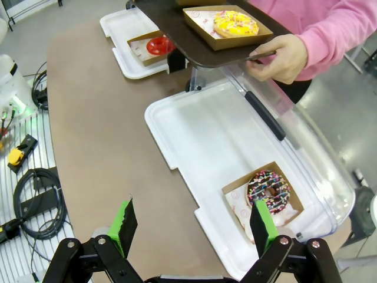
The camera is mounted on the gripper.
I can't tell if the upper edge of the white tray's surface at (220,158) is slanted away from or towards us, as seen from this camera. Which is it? away
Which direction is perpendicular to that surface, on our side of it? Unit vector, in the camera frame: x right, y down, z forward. [0.05, -0.49, -0.87]
